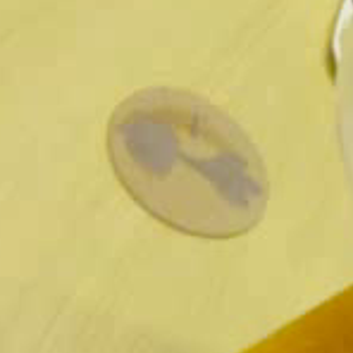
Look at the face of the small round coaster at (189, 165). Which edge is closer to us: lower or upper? lower
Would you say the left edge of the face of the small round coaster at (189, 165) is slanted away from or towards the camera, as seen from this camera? towards
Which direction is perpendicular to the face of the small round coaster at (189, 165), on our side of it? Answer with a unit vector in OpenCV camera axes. (0.41, -0.50, -0.77)
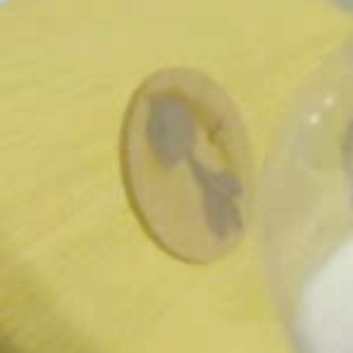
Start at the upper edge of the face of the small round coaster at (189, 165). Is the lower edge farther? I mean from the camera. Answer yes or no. no
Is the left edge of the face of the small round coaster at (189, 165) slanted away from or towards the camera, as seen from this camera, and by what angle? towards by 52°
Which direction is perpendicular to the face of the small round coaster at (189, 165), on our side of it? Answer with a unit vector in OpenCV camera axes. (0.77, -0.16, -0.62)
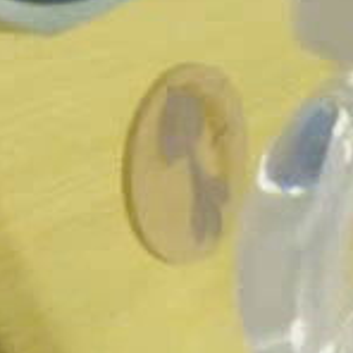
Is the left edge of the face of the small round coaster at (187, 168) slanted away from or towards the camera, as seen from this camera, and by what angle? towards by 57°
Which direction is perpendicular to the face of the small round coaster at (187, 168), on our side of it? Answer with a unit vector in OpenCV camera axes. (0.83, 0.05, -0.56)
